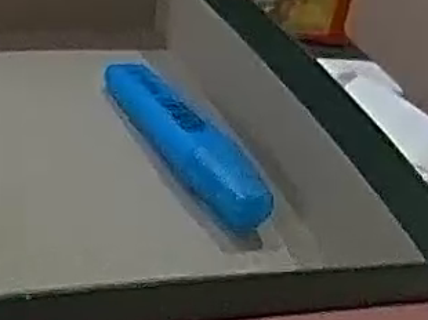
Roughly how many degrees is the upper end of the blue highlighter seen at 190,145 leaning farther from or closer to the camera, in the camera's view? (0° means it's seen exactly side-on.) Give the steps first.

Ends: upper 110,65; lower 266,229
Axis, lower to upper (right, down, forward): [-0.53, -0.54, 0.65]
Result: 43° farther

